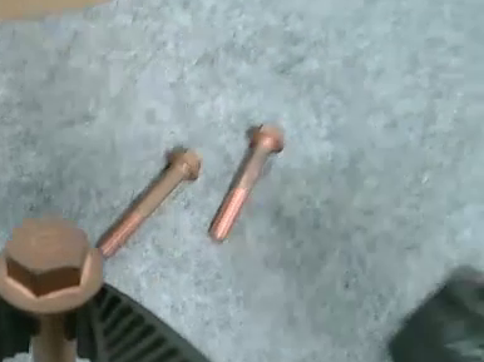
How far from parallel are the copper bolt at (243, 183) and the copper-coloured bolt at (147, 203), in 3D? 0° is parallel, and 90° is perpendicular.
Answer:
13 deg.
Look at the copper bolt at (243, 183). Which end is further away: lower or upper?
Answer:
The upper end.
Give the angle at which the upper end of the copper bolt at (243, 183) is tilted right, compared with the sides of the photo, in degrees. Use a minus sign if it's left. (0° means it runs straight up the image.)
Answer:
28
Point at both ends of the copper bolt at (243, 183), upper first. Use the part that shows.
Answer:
(273, 126) and (214, 239)
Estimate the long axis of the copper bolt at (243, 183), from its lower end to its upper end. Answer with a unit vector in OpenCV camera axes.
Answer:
(0.40, -0.80, 0.45)
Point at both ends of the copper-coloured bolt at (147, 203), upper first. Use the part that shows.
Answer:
(195, 152) and (100, 253)
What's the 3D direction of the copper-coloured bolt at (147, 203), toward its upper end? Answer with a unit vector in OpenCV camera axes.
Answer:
(0.55, -0.66, 0.51)
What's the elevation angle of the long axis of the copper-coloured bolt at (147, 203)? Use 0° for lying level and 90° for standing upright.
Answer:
4 deg.
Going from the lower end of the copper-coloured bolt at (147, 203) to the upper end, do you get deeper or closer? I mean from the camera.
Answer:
Deeper.
